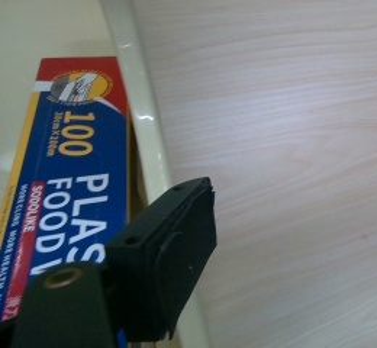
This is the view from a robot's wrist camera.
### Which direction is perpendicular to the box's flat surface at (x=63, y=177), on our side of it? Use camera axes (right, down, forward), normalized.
x=-0.13, y=-0.59, z=-0.79

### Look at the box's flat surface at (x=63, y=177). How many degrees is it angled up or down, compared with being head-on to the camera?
39° up

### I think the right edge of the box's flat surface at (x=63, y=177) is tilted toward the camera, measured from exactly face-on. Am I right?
yes

